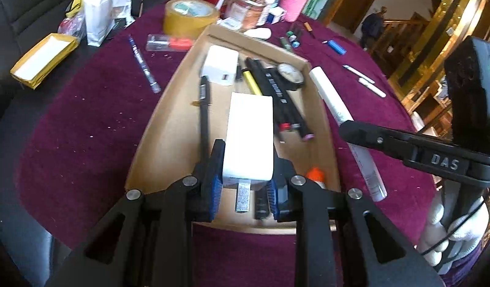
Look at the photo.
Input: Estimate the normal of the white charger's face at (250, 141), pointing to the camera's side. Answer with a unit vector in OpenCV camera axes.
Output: x=0.08, y=-0.33, z=-0.94
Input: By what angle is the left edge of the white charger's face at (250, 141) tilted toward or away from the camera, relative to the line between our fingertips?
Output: 3° toward
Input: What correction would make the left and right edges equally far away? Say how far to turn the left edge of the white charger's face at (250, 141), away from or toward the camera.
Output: Turn it 6° away from the camera
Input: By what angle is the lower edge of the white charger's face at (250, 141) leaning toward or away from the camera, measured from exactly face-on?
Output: 20° toward
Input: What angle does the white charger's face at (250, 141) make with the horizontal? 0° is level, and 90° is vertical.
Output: 19°
